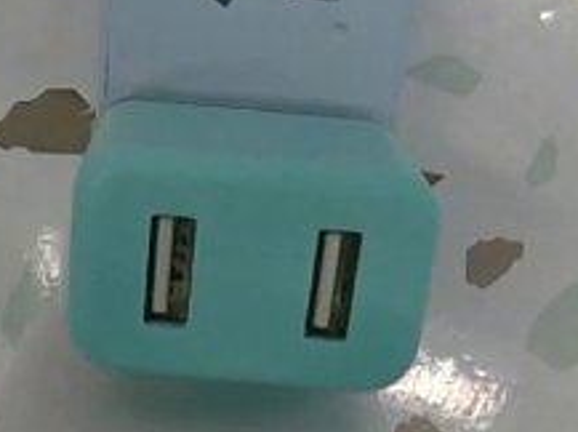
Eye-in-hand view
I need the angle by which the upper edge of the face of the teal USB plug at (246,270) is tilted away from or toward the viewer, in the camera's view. toward by 15°
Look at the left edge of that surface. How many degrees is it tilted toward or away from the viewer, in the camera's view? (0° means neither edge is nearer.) toward by 3°
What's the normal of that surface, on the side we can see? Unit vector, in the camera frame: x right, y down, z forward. x=0.08, y=0.21, z=-0.97
